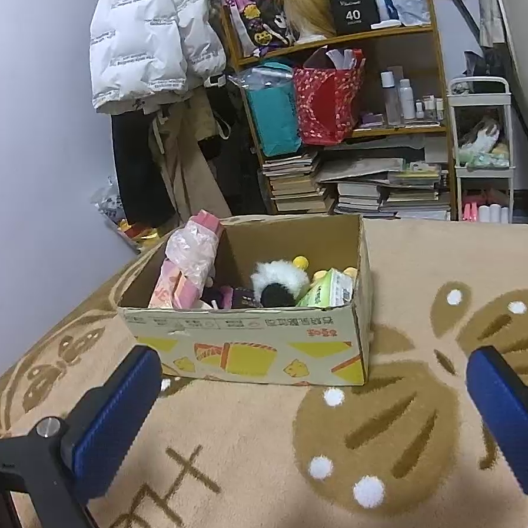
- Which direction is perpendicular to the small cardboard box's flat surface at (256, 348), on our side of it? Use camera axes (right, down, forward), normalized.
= (-0.25, 0.62, -0.75)
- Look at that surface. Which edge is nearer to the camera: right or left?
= right
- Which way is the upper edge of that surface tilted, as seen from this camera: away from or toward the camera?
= toward
